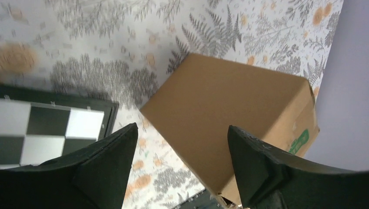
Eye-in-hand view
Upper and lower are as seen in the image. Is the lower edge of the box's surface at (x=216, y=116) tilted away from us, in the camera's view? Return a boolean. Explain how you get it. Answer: Normal (right, down, forward): (-0.57, -0.54, -0.61)
Result: false
